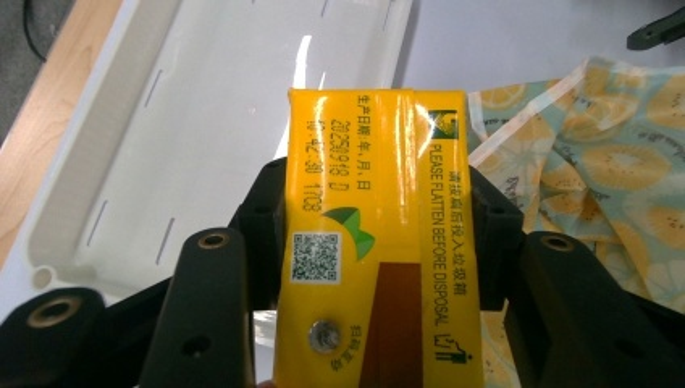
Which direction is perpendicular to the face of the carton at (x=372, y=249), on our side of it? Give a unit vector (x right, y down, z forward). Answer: (0.00, -0.27, -0.96)
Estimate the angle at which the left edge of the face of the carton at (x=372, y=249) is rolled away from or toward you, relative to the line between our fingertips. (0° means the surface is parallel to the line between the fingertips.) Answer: 0°
